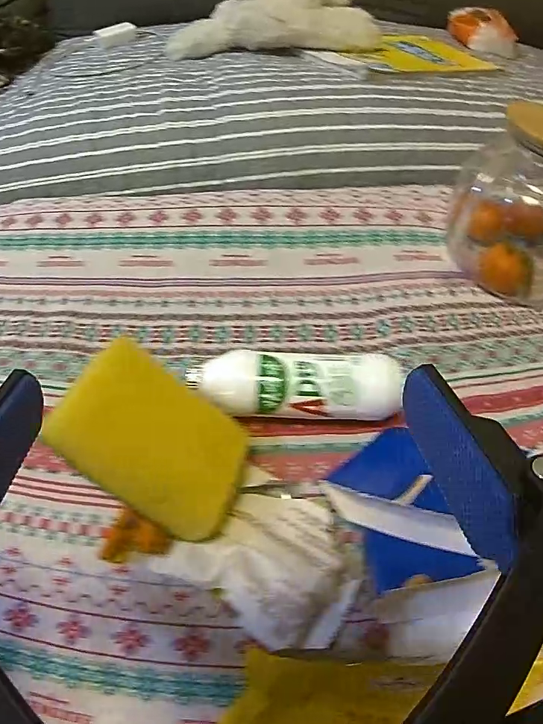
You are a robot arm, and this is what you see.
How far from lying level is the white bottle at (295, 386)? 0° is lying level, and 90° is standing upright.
1°.

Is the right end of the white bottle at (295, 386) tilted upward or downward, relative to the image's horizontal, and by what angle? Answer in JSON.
{"direction": "down", "degrees": 3}

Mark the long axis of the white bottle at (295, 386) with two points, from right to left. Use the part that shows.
(403, 388) and (186, 378)

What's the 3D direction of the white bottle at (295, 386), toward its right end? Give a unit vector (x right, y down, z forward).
[1.00, 0.06, -0.02]

